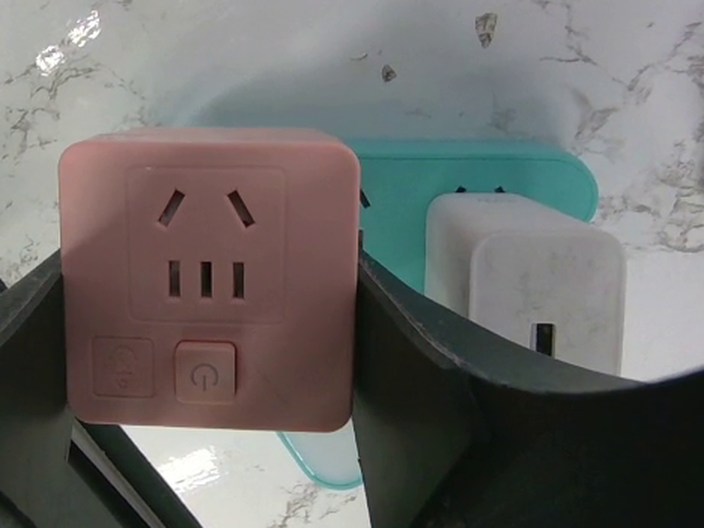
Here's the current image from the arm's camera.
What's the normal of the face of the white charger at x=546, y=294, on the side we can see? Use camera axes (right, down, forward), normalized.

x=-0.03, y=0.36, z=-0.93

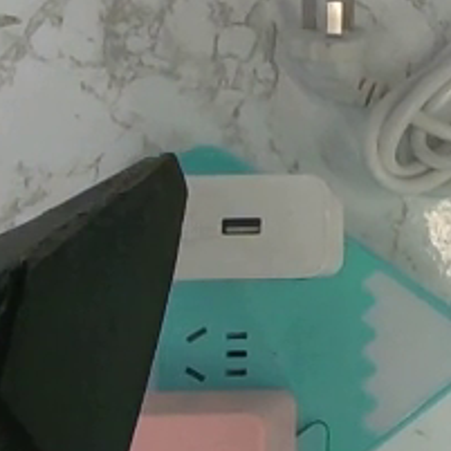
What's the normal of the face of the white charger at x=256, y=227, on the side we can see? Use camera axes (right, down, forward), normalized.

x=-0.18, y=-0.05, z=-0.98

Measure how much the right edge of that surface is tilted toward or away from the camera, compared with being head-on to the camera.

toward by 9 deg

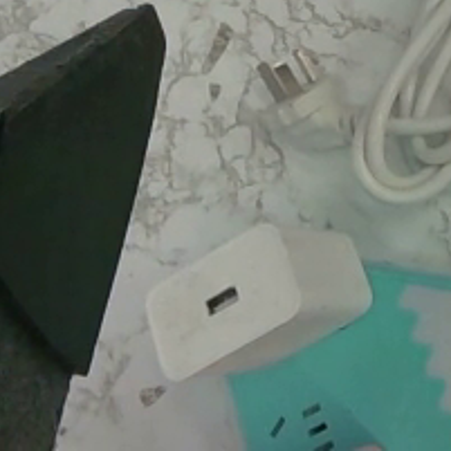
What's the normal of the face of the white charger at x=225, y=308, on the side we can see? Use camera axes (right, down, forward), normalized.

x=-0.53, y=-0.08, z=-0.84

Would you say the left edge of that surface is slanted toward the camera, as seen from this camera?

no

